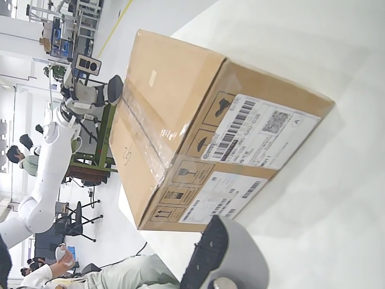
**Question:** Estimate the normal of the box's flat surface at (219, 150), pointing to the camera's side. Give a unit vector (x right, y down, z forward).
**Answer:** [0.40, 0.48, -0.78]

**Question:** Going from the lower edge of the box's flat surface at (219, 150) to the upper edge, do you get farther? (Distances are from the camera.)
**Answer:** Nope

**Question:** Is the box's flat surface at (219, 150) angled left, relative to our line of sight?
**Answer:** Nope

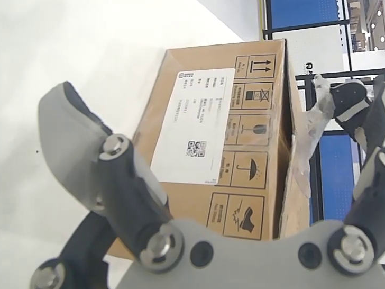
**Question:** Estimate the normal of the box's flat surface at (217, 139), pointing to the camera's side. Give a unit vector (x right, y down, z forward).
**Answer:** [-0.47, -0.19, -0.86]

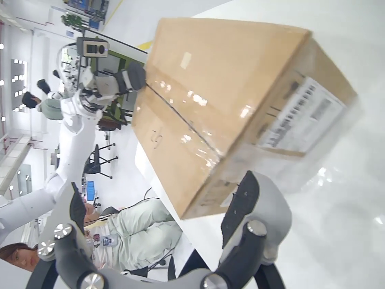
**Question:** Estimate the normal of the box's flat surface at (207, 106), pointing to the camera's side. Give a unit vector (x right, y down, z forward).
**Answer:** [-0.76, -0.11, -0.65]

